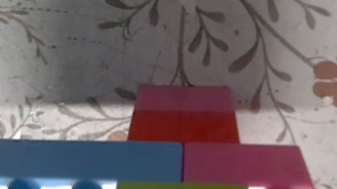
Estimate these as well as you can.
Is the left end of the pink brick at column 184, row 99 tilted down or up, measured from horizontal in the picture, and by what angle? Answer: 1° up.
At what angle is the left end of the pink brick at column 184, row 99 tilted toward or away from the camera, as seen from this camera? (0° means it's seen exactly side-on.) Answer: 2° away.
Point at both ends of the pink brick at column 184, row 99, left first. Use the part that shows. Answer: column 134, row 98 and column 234, row 100
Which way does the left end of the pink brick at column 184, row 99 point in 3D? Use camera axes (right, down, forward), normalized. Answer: [-1.00, -0.02, 0.06]
